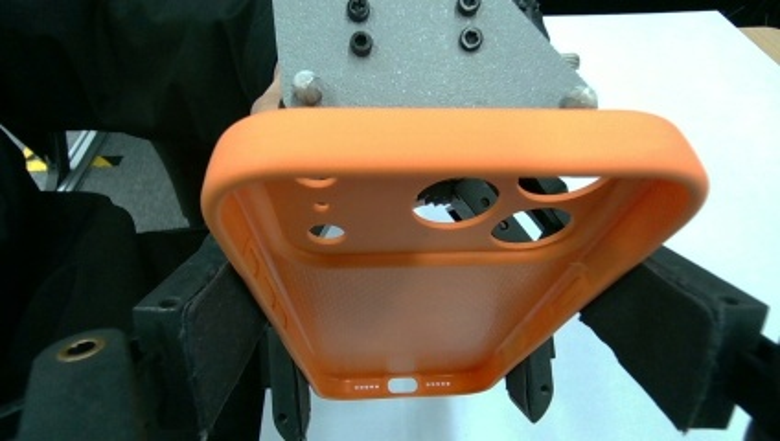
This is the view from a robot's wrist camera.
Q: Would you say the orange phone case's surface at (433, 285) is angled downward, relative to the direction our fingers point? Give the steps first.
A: Normal (right, down, forward): [0.04, 0.80, -0.60]
Fingers: [-0.01, -0.31, 0.95]
Result: yes
